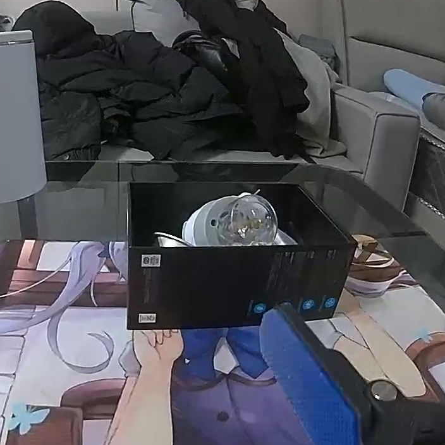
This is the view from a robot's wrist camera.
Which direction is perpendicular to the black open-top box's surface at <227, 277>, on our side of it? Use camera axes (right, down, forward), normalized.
x=0.25, y=0.45, z=-0.86
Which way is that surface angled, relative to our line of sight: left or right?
Right
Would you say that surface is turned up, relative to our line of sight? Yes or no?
No
